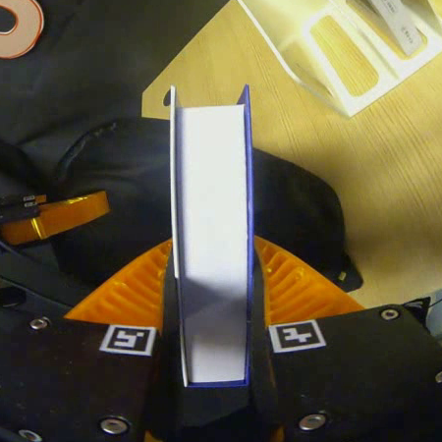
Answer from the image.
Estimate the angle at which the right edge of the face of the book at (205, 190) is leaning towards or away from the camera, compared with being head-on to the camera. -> 5° towards the camera
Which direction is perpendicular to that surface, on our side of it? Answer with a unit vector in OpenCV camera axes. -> [-0.03, 0.13, -0.99]
